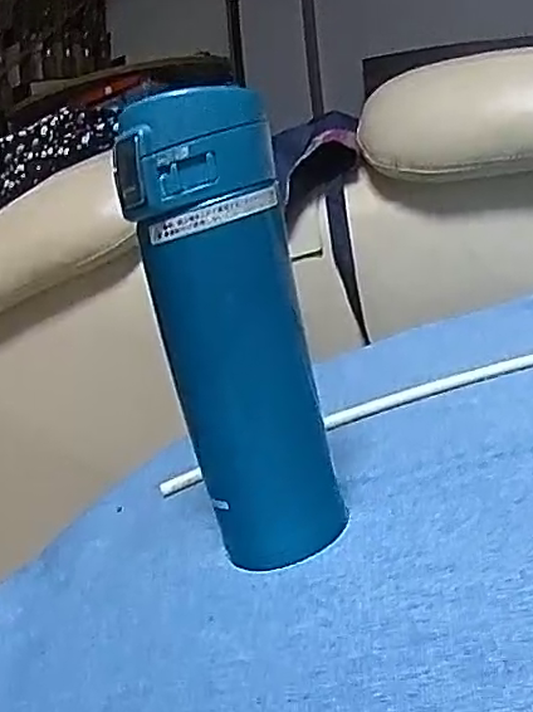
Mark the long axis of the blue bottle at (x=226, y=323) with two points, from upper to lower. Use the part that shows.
(x=176, y=86) and (x=299, y=560)
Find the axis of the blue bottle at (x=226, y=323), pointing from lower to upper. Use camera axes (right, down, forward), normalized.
[-0.28, -0.91, -0.30]
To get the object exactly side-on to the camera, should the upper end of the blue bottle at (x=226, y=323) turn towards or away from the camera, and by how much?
Turn it away from the camera by 16°.
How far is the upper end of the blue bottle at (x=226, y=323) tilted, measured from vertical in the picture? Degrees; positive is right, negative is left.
-15
